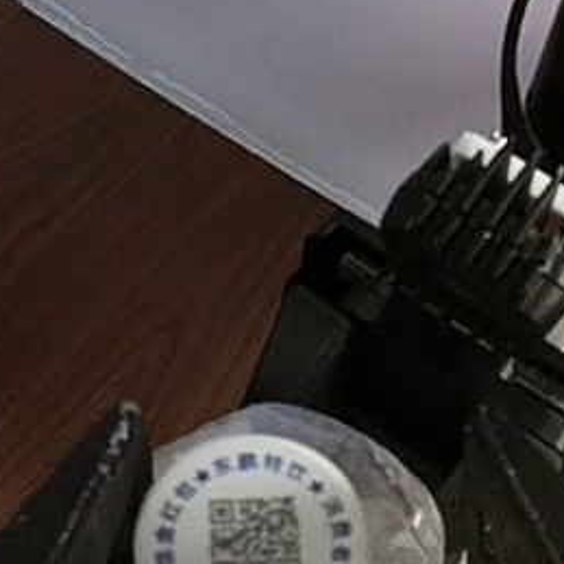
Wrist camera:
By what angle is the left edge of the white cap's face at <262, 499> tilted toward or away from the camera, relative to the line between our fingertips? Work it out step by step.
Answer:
Normal (right, down, forward): x=-0.02, y=-0.51, z=-0.86
Line between the fingertips: x=1.00, y=0.01, z=-0.03
Result: 0 deg
